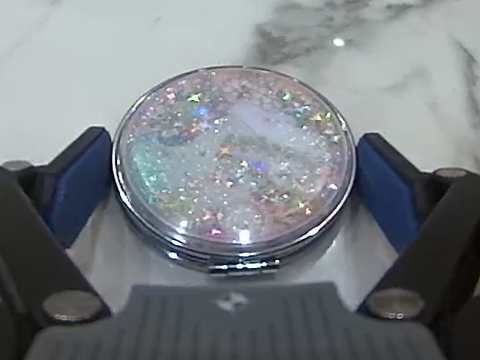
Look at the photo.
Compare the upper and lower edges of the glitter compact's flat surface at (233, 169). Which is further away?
upper

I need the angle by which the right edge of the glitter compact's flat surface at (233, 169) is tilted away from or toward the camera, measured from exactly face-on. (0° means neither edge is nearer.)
away by 2 degrees

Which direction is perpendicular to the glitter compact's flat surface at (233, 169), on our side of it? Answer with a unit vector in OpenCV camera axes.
x=0.04, y=-0.47, z=-0.88

